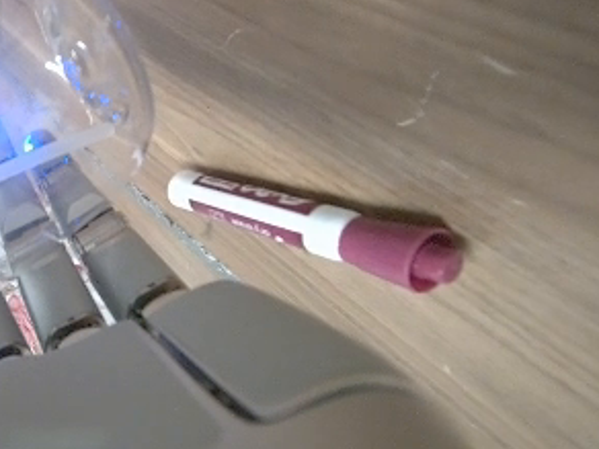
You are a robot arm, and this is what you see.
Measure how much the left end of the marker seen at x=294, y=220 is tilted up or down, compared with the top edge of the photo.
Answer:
17 degrees up
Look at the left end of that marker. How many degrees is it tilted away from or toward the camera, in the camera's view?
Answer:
43 degrees away
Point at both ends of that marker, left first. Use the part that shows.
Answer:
x=169, y=182 and x=459, y=272
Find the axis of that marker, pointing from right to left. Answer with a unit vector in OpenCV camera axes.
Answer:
[-0.72, -0.26, 0.64]
